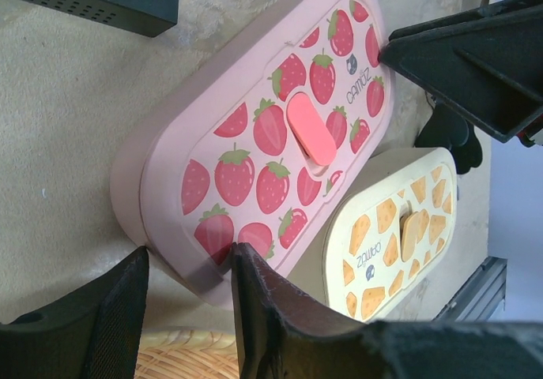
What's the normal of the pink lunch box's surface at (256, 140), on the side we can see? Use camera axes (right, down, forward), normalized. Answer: (0.70, 0.10, -0.70)
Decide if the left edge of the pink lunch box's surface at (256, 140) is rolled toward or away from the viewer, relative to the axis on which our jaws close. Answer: toward the viewer
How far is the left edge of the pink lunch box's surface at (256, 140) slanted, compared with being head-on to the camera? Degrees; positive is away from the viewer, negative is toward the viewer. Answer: -42
